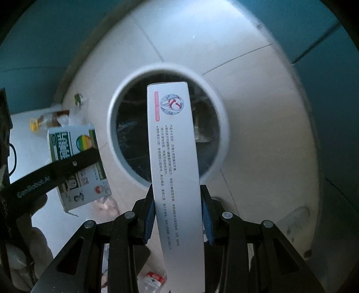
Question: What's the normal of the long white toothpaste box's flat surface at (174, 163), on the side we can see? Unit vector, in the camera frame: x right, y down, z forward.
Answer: (0.07, -0.19, -0.98)

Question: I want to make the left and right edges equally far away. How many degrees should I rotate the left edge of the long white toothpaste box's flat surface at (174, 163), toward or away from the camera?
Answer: Turn it 2° away from the camera.

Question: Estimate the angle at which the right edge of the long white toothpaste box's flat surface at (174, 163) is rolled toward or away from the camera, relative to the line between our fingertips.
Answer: 3° away.

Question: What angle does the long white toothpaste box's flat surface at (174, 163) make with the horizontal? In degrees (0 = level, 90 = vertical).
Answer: 35°.

